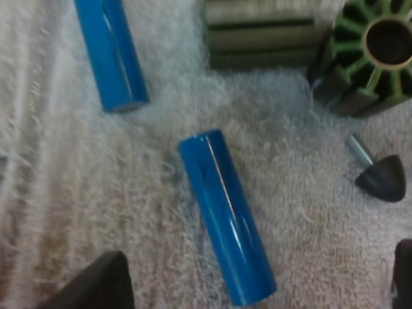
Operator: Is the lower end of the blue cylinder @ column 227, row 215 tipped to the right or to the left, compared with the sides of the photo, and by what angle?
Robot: Right by 19 degrees
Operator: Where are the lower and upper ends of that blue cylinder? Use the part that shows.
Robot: column 256, row 301 and column 199, row 134
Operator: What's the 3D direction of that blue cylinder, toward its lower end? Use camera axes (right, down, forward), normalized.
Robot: [0.33, 0.94, -0.09]
